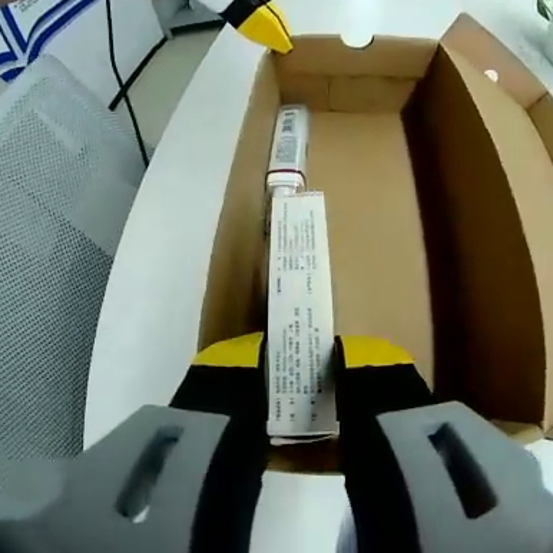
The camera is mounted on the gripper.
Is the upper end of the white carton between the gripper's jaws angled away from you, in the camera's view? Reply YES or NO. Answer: YES
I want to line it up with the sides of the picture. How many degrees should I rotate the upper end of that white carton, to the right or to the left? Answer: 0°
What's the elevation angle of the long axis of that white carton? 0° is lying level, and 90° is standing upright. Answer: 4°
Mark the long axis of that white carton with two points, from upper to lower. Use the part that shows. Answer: column 300, row 192 and column 300, row 439
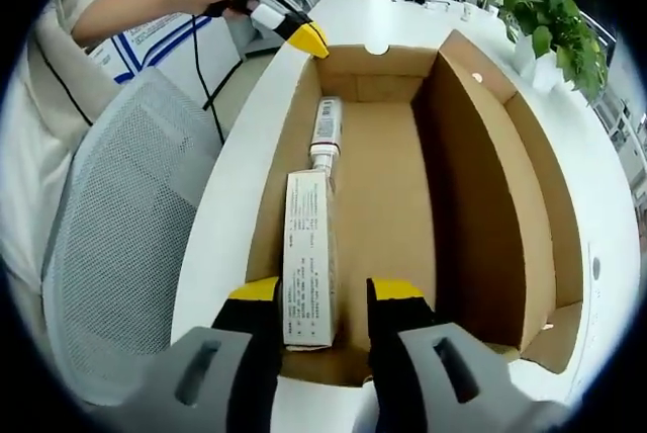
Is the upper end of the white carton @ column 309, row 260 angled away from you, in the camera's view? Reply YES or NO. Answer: YES
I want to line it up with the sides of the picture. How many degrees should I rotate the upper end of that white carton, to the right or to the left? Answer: 0°
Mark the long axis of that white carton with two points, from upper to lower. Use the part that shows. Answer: column 310, row 170 and column 309, row 349
